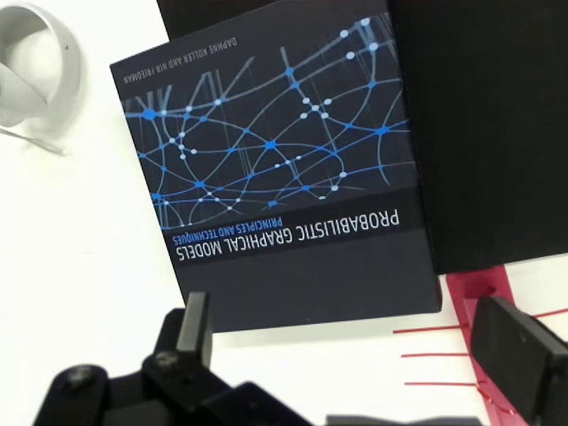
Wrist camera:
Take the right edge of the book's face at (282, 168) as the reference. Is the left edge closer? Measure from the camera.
Nope
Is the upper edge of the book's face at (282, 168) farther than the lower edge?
Nope
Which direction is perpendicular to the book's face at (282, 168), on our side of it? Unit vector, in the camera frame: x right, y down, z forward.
(-0.29, 0.25, -0.92)
